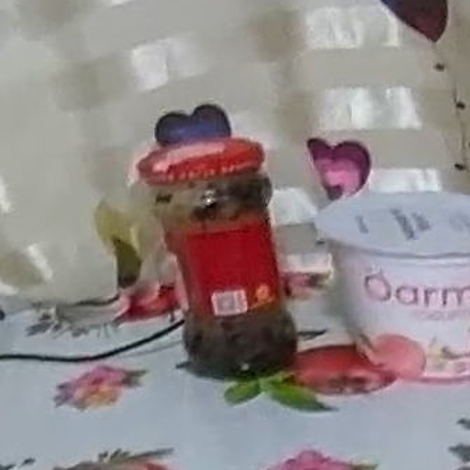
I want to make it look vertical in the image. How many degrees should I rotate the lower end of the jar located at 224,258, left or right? Turn it left by 11°
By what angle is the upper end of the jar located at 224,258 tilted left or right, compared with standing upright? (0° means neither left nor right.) Right by 1°
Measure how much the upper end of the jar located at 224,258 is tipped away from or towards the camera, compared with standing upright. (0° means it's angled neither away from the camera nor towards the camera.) Towards by 1°
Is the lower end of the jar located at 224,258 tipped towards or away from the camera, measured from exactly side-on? Away
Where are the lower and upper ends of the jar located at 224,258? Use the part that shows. 246,378 and 198,140
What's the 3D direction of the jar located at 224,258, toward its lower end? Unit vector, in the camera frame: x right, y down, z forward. (0.14, 0.94, 0.32)
